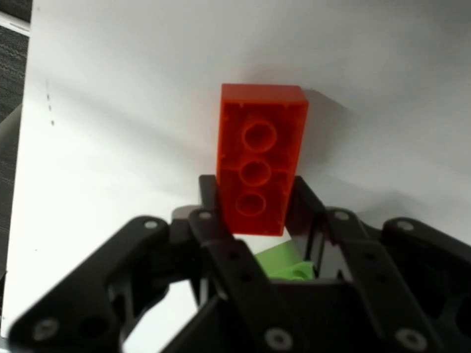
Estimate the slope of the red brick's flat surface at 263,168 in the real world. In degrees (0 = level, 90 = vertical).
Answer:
7°
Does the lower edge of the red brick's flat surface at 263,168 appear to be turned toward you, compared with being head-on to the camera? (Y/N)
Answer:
N
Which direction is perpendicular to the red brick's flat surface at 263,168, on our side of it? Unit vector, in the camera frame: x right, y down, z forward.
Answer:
x=0.02, y=0.45, z=-0.89
